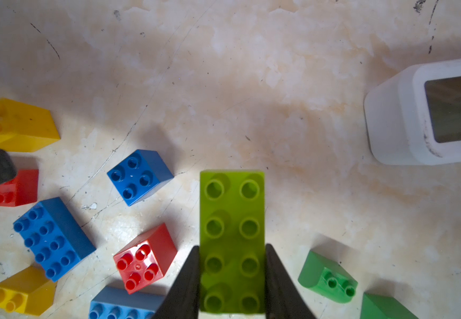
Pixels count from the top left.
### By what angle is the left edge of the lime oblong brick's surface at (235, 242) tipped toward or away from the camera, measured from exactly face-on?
Toward the camera by 2 degrees.

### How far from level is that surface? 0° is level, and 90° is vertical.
1 degree.

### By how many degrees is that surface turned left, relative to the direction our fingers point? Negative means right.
1

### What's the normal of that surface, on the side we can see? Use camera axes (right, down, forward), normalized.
x=0.01, y=0.01, z=-1.00

